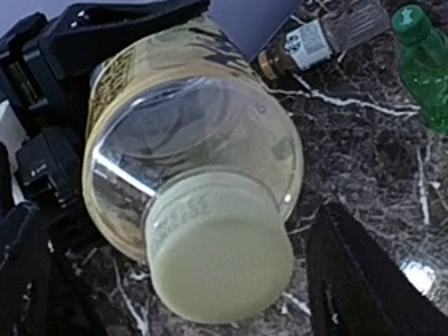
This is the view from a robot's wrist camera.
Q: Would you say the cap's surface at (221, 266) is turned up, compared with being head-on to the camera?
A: Nope
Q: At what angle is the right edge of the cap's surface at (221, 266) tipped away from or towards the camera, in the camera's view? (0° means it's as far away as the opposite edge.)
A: Away from the camera by 5 deg
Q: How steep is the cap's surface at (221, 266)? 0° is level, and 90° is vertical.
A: 64 deg
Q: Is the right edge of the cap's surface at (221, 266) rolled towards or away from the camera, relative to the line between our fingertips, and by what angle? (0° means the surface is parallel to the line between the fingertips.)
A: Away from the camera by 1 deg
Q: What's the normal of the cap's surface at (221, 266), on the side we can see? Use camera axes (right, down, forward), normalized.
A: [0.08, 0.36, -0.93]
